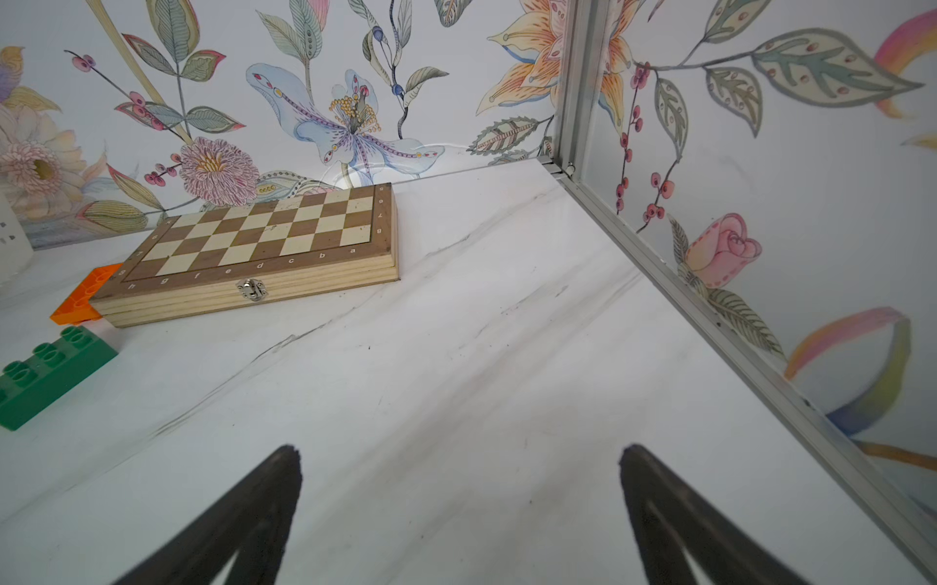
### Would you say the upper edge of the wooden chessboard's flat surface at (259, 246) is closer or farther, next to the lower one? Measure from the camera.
farther

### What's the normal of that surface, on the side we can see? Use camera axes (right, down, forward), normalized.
x=-0.06, y=-0.71, z=-0.70

